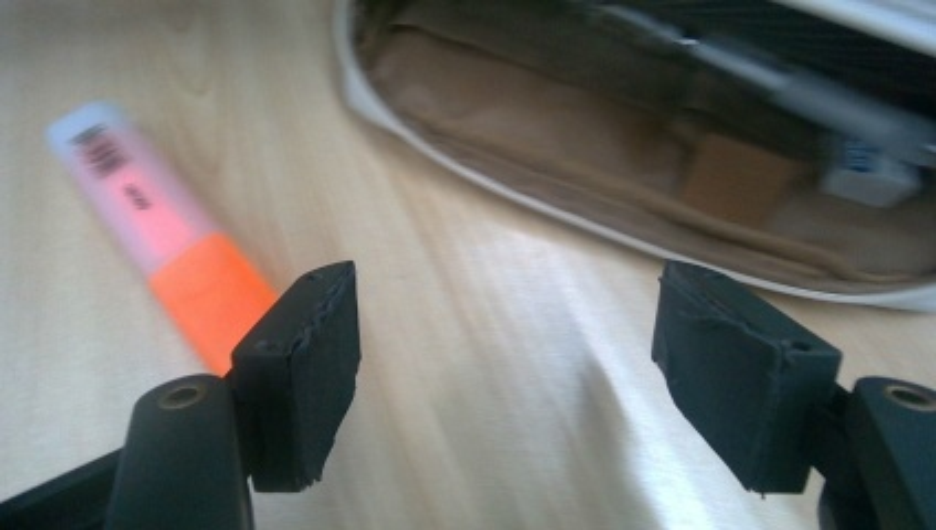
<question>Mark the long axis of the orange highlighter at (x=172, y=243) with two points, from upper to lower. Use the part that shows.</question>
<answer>(x=74, y=109) and (x=253, y=354)</answer>
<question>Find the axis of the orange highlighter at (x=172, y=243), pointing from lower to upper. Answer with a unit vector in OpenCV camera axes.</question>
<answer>x=-0.68, y=-0.63, z=0.37</answer>
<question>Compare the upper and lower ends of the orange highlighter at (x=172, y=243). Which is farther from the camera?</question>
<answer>upper</answer>
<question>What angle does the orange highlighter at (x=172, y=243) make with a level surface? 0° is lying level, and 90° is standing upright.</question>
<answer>2 deg</answer>
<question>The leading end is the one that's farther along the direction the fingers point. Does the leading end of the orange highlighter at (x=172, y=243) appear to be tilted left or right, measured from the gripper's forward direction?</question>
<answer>left</answer>
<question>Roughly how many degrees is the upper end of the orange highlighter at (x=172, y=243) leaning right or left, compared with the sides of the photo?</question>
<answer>left by 36 deg</answer>
